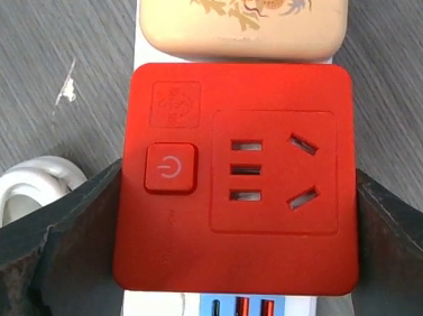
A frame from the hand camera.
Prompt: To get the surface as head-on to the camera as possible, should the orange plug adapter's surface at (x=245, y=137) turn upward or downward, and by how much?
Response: turn it 10 deg down

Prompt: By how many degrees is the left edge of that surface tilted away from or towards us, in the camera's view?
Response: 3 deg away

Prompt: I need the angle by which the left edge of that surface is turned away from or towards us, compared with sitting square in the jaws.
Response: 2 deg away

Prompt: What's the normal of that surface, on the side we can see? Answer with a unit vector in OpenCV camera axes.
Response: x=-0.11, y=-0.14, z=-0.98

